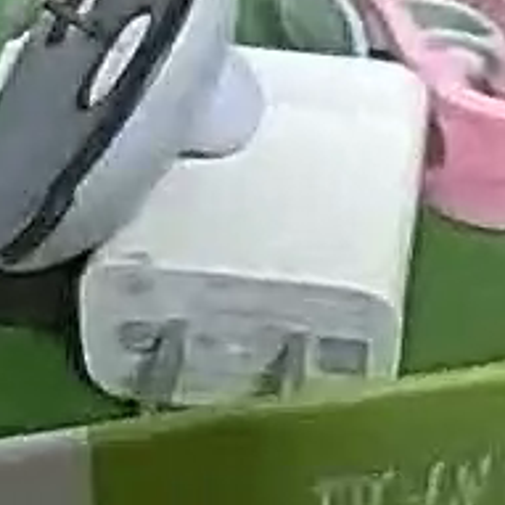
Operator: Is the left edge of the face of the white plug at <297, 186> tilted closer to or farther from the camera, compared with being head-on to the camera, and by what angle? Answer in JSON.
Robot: {"direction": "closer", "degrees": 7}
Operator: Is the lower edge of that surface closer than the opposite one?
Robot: yes
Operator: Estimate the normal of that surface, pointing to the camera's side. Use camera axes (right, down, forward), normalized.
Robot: x=0.06, y=-0.72, z=-0.69
